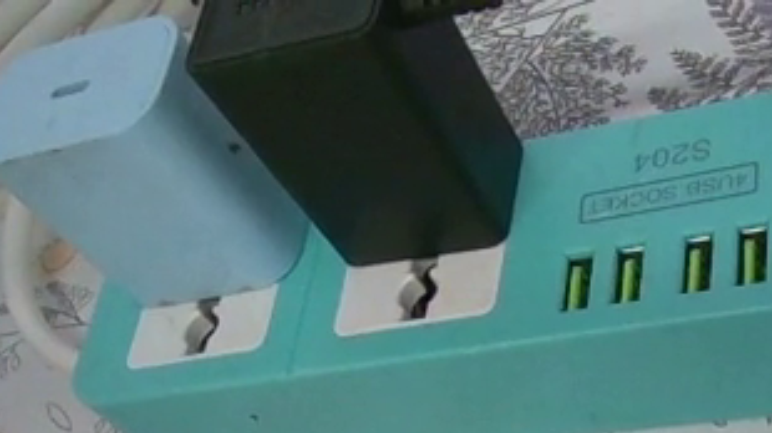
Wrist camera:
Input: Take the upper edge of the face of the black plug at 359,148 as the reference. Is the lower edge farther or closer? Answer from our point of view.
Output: farther
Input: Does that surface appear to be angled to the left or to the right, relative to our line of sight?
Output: to the left
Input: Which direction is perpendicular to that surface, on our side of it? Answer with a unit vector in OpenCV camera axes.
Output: (-0.18, 0.75, -0.64)
